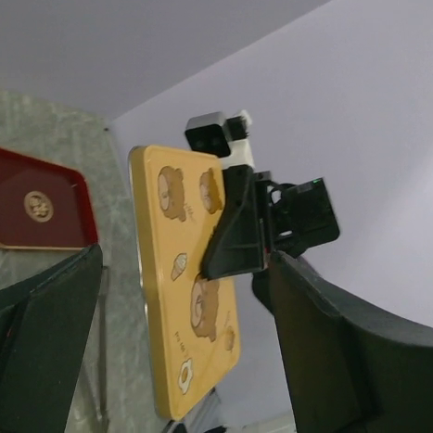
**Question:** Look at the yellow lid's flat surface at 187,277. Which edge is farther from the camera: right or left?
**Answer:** Right.

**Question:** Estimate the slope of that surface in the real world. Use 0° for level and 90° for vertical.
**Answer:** 16 degrees.

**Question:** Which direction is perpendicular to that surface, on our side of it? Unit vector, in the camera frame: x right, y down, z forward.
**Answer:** [0.89, -0.09, -0.46]

